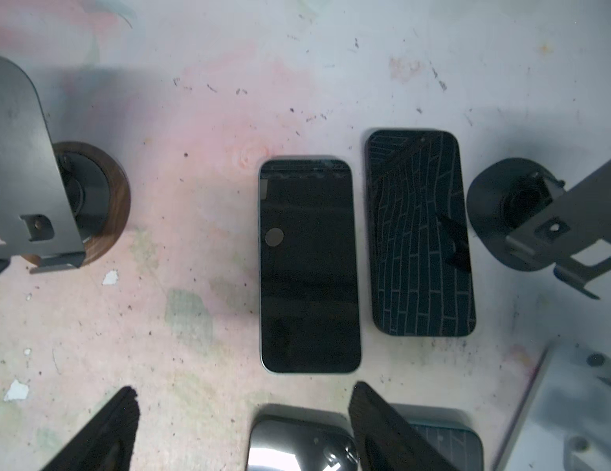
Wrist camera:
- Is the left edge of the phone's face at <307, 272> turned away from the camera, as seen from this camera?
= no
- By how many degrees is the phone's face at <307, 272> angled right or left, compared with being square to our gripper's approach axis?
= left by 1°
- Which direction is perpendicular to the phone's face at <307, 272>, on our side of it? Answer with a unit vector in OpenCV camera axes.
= (0.23, -0.18, -0.96)
